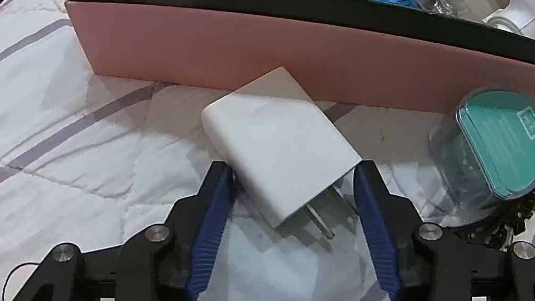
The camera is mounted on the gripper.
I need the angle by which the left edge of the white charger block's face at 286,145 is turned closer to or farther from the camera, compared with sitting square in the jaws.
closer to the camera by 4 deg

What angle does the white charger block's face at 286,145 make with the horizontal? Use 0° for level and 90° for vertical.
5 deg

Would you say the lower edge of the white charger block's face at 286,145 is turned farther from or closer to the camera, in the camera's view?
closer to the camera

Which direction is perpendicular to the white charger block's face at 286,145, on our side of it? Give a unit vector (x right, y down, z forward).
(0.03, -0.39, -0.92)

